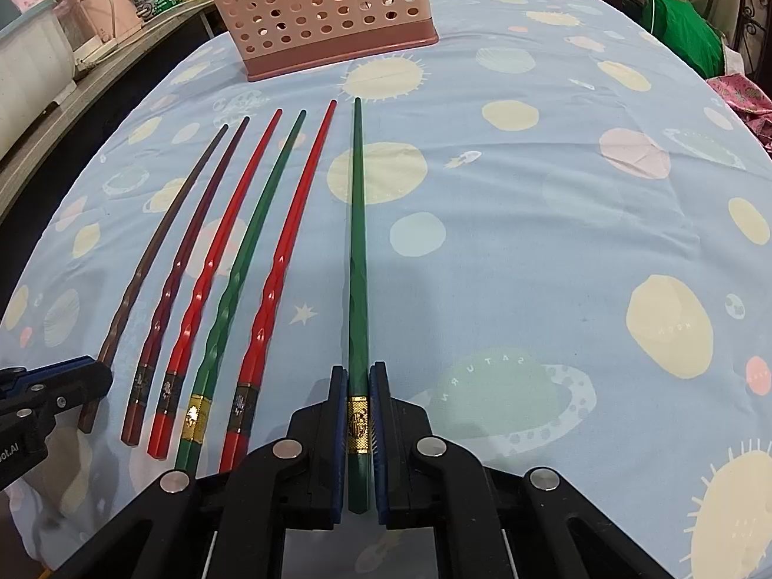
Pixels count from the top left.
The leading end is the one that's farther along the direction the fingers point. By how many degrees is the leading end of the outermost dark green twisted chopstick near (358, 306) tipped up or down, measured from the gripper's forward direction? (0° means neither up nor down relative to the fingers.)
41 degrees up

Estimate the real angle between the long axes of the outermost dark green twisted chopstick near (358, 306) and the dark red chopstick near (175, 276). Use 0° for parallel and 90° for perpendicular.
5 degrees

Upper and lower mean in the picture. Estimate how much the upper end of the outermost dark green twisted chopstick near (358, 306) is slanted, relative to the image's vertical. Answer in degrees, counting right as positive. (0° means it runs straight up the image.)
0

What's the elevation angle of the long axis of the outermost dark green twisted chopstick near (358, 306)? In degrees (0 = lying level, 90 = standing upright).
2 degrees

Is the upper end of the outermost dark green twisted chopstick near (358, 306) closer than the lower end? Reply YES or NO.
NO

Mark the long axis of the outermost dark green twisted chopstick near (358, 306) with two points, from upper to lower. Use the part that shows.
(358, 98) and (359, 513)

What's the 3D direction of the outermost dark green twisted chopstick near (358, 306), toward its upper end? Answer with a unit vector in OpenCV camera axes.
x=-0.04, y=-0.83, z=0.56

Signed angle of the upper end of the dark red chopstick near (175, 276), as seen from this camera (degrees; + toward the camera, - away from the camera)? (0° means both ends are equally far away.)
-33

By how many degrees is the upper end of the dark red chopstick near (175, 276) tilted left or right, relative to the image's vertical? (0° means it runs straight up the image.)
20 degrees right

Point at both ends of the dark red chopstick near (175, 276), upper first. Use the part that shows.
(247, 117) and (128, 445)

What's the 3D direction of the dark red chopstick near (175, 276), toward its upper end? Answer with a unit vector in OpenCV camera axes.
x=0.04, y=-0.86, z=0.51

